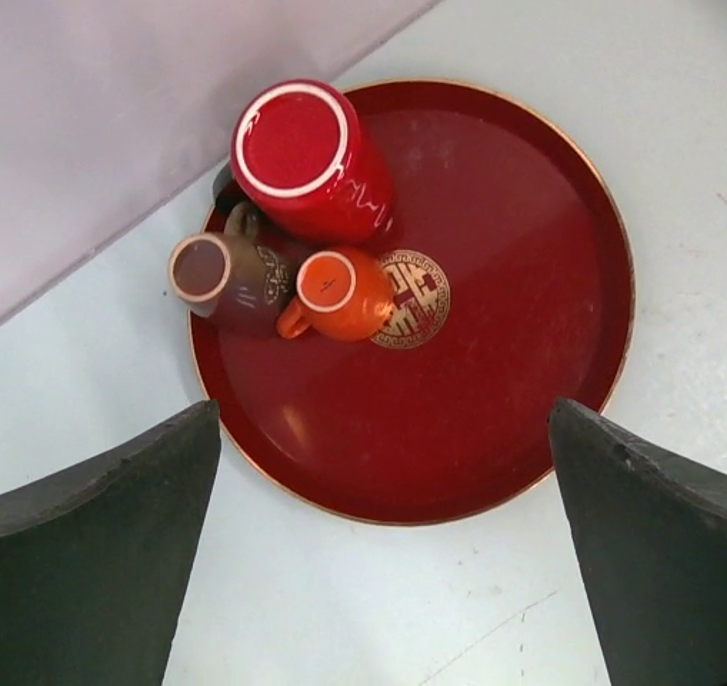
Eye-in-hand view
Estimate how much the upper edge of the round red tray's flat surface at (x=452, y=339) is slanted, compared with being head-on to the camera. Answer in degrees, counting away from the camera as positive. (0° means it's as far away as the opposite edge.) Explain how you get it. Normal (right, down, forward): x=-0.25, y=-0.10, z=-0.96
Result: 6
